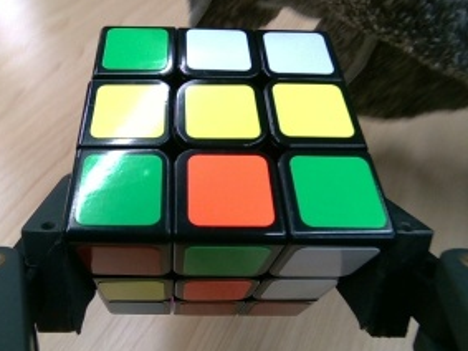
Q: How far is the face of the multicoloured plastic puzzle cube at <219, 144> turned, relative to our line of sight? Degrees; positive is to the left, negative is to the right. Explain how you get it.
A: Normal (right, down, forward): x=0.15, y=-0.53, z=-0.84
Result: -8
